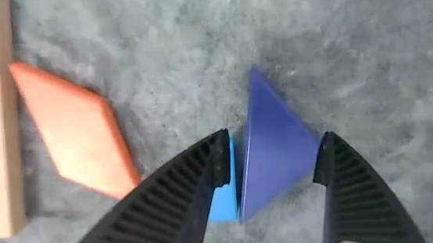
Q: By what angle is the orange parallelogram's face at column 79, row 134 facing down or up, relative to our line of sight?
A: 18° down.
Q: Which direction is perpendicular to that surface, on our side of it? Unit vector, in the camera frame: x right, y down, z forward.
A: x=-0.04, y=0.26, z=-0.96
